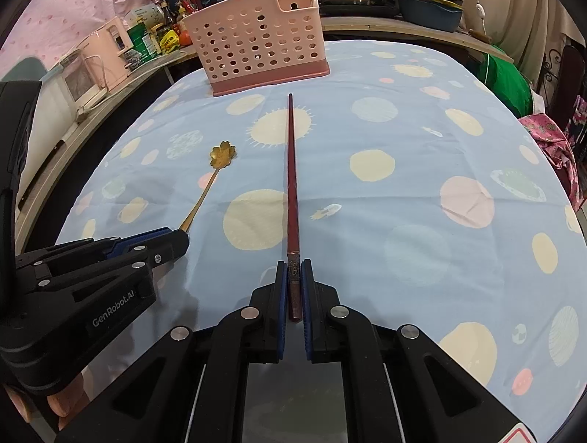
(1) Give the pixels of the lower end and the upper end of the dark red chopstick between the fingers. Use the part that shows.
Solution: (295, 322) and (290, 93)
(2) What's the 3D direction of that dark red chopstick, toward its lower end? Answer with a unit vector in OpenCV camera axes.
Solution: (0.02, 0.83, -0.56)
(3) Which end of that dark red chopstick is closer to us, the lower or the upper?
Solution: Lower.
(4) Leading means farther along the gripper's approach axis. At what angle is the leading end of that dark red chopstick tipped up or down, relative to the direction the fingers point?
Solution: Up by 39 degrees.
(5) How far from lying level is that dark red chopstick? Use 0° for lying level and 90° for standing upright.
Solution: 1 degree.
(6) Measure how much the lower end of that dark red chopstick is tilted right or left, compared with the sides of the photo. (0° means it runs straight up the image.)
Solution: Right by 1 degree.
